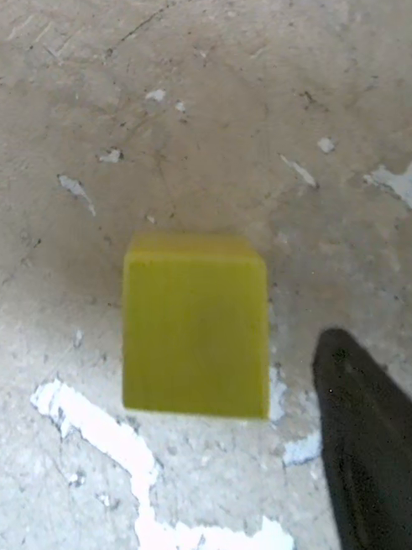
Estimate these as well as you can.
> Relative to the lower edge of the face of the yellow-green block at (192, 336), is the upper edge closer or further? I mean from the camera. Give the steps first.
Normal (right, down, forward): x=0.05, y=0.21, z=-0.98
Result: closer
